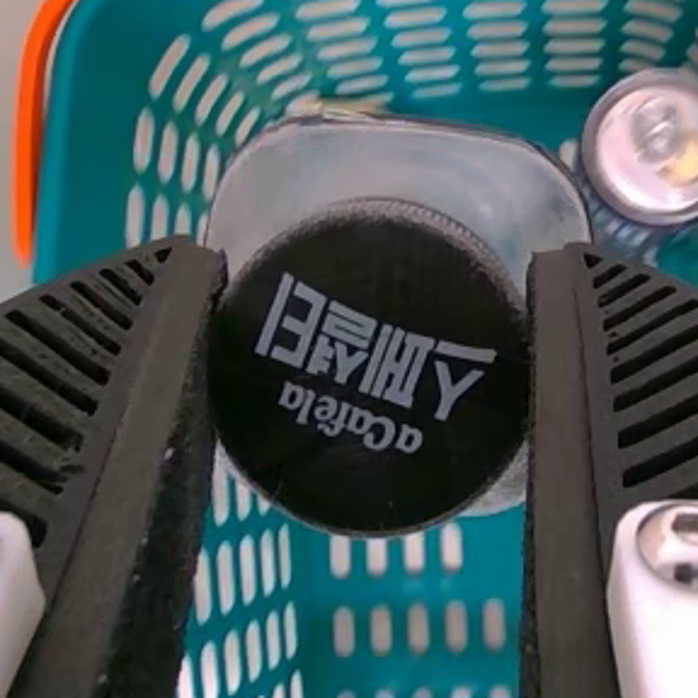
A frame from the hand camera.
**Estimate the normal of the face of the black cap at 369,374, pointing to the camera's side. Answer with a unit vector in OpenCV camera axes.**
[-0.09, 0.21, -0.97]

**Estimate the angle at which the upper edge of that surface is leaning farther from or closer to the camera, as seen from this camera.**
closer to the camera by 14°

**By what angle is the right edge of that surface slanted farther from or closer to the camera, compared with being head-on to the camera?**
closer to the camera by 4°

